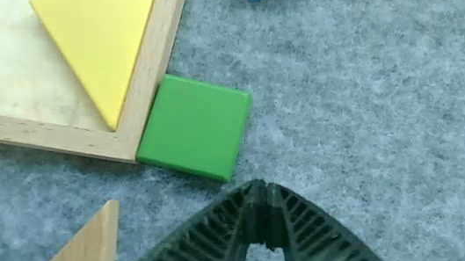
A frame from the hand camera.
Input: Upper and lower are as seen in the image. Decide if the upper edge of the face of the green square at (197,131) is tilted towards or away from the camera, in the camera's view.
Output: Away from the camera
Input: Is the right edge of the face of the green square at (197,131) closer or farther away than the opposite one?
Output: Closer
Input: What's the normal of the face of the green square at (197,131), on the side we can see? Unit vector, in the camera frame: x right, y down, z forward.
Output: [-0.10, -0.26, -0.96]
